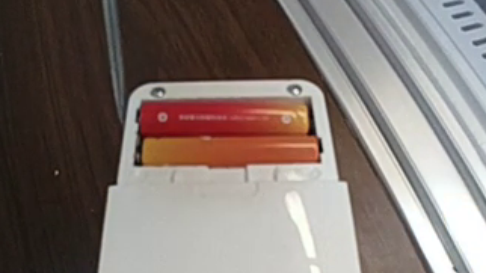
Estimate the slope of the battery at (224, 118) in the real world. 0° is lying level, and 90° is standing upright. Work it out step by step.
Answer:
Ends: right (310, 116); left (139, 121)
Axis, left to right (right, down, forward): x=1.00, y=-0.02, z=0.07
Up: x=-0.01, y=-0.50, z=-0.86
Result: 3 degrees
